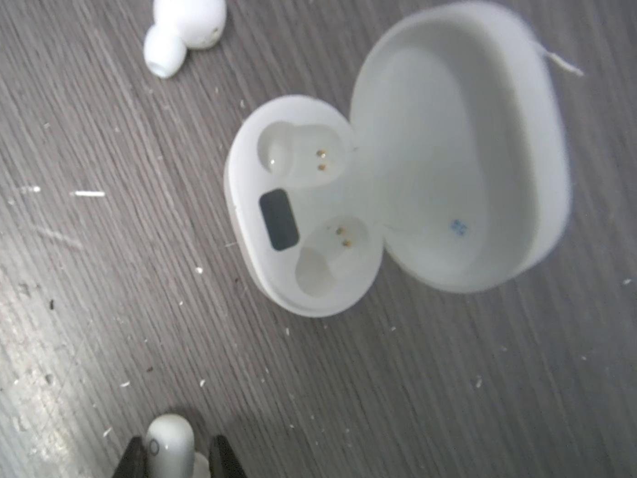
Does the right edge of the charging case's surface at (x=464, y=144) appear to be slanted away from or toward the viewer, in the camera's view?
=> toward the viewer
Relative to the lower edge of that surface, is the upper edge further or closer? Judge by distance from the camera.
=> closer
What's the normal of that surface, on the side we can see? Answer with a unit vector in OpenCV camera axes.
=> x=-0.78, y=0.28, z=-0.56
